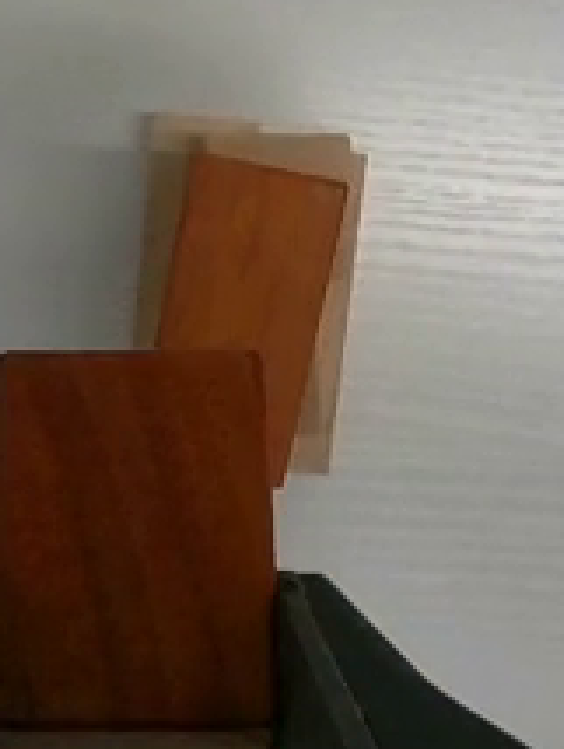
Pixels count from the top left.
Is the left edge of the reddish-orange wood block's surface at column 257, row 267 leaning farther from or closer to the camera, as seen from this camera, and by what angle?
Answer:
2° closer.
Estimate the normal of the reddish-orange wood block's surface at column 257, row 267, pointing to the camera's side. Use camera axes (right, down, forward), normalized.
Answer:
x=0.05, y=0.12, z=-0.99
